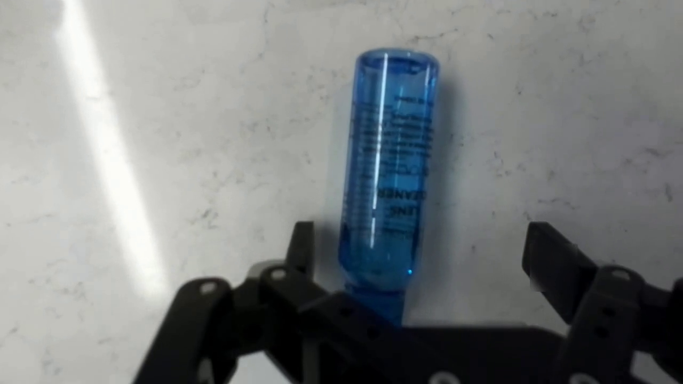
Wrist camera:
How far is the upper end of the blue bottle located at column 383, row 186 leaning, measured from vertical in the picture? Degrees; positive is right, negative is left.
5
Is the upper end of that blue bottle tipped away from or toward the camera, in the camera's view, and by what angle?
3° toward the camera
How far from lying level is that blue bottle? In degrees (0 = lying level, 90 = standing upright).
0°
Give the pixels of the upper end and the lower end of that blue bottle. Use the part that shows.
column 394, row 49 and column 371, row 321
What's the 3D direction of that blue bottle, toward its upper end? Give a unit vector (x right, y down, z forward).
(0.08, -0.99, -0.06)
